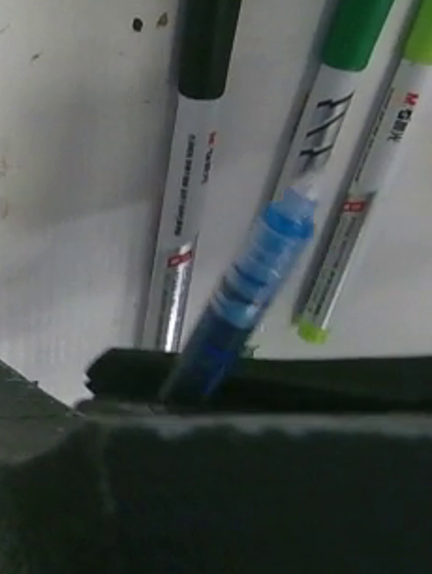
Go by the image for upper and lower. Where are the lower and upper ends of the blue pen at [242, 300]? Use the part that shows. [176, 409] and [309, 186]
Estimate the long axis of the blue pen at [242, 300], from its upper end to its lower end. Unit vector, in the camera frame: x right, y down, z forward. [-0.36, 0.69, 0.63]
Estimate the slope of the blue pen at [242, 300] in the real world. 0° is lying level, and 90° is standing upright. 13°.
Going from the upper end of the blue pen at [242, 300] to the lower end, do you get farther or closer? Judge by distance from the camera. Farther.
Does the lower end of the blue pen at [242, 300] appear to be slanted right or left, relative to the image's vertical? Left.
